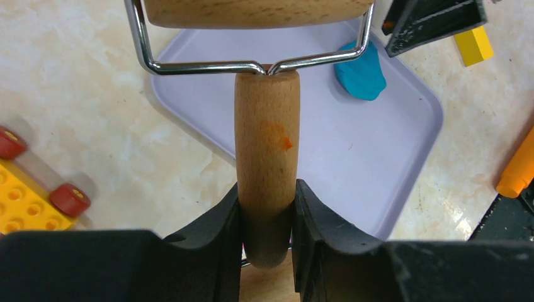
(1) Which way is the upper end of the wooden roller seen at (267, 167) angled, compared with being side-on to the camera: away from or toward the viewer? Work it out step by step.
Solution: Ends: upper (269, 70); lower (265, 267)
Axis, lower to upper (right, down, forward): (0.02, -0.91, -0.40)
Result: Toward the viewer.
